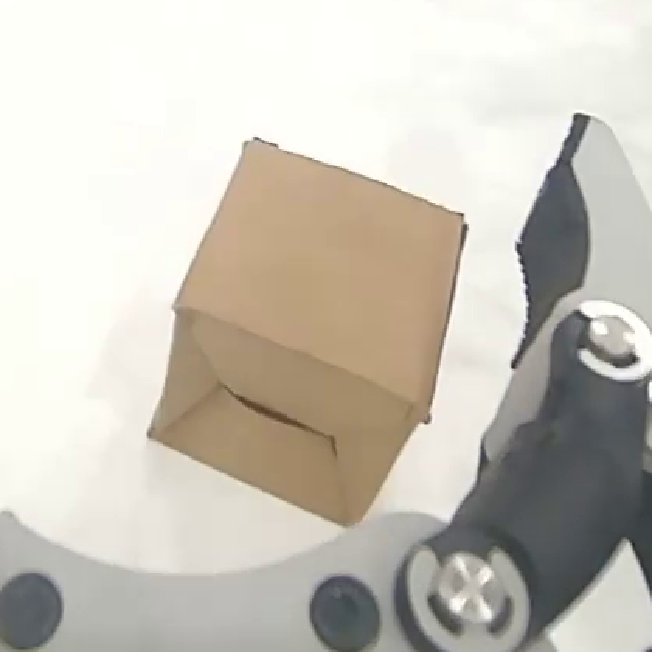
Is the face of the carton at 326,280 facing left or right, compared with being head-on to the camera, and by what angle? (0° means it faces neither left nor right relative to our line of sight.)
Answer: 17 degrees right
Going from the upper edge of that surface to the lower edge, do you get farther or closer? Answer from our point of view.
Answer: closer
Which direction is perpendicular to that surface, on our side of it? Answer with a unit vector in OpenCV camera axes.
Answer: x=0.25, y=-0.51, z=-0.82
